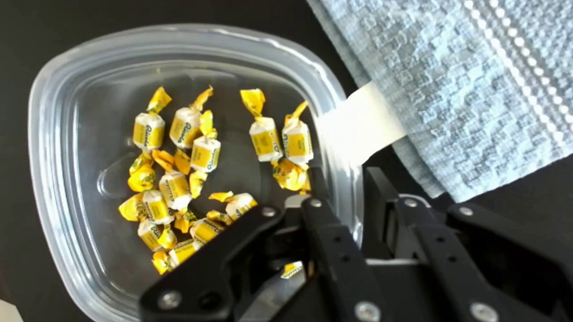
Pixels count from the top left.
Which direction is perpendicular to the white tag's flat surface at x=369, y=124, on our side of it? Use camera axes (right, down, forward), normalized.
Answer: [-0.19, 0.23, -0.95]
